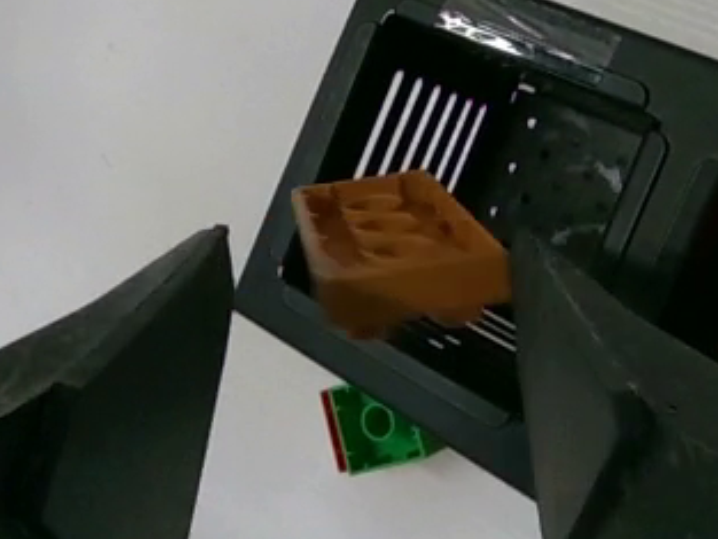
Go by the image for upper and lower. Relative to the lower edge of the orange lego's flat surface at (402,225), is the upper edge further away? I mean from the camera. Yes
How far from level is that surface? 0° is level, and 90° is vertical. 68°
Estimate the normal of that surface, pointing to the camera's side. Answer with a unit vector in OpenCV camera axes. (-0.07, -0.91, -0.40)
